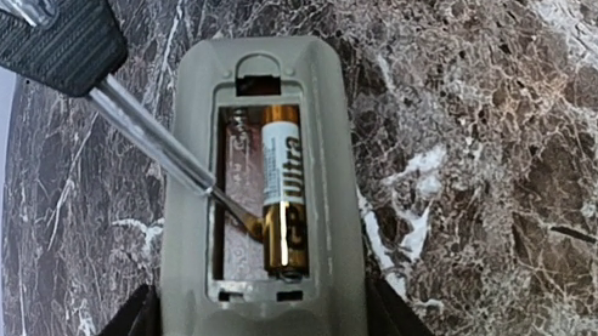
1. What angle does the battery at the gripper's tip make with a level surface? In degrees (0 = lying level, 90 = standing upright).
13 degrees
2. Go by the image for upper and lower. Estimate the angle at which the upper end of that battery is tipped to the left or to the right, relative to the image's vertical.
2 degrees to the left
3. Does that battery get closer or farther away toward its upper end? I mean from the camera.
farther away
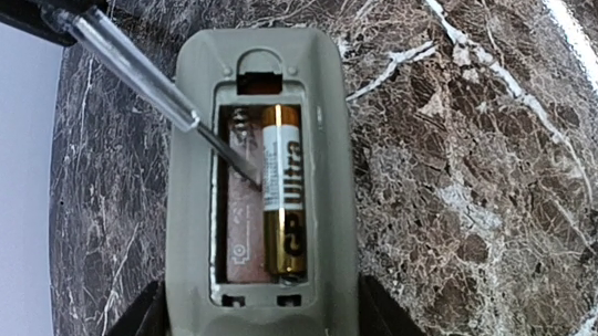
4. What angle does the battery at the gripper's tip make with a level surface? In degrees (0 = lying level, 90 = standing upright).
1 degree
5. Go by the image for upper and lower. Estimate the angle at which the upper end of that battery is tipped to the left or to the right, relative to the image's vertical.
3 degrees to the left
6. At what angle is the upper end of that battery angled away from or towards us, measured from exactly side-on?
8 degrees away from us
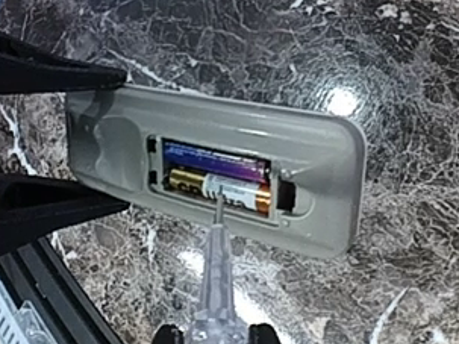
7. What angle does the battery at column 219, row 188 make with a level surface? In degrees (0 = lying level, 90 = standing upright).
3 degrees
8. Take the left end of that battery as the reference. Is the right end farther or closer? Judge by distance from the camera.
closer
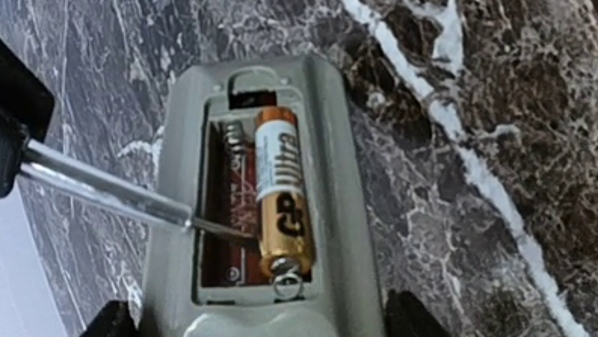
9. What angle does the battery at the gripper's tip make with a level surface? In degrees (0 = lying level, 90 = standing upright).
32 degrees
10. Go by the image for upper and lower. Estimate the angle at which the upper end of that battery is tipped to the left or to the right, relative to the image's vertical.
5 degrees to the left
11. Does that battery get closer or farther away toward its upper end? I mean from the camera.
farther away
